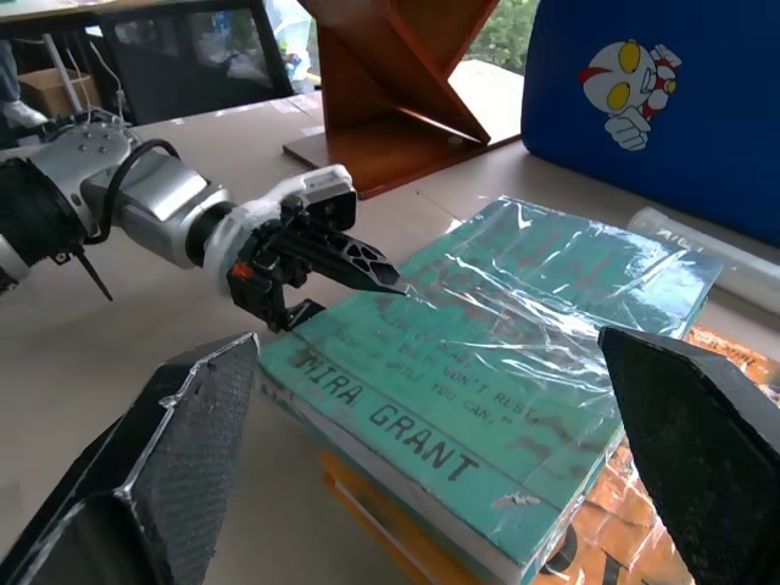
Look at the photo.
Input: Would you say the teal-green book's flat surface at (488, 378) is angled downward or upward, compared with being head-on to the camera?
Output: up
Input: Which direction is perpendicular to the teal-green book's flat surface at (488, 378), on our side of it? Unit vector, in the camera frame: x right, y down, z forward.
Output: x=-0.06, y=-0.78, z=-0.63
